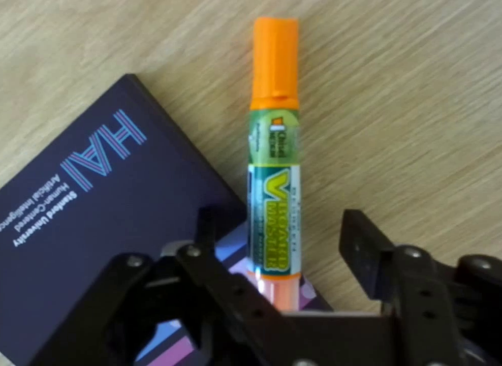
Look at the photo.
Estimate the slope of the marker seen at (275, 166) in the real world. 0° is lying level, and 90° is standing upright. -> 11 degrees.
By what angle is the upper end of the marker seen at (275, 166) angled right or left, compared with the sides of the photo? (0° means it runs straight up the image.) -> 0 degrees.
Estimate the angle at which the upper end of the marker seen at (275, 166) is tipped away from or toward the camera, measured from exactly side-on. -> 1 degree toward.
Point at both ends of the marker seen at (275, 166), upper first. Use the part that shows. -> (275, 16) and (275, 310)
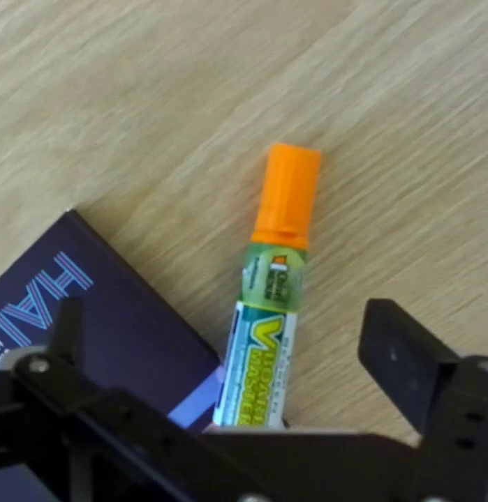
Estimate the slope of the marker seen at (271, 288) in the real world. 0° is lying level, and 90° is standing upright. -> 11 degrees.
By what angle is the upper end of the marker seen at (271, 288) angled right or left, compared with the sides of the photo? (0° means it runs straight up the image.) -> 10 degrees right.
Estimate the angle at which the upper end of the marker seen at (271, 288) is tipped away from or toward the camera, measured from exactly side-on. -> 0 degrees.
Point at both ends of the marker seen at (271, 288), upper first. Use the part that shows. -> (297, 146) and (245, 432)
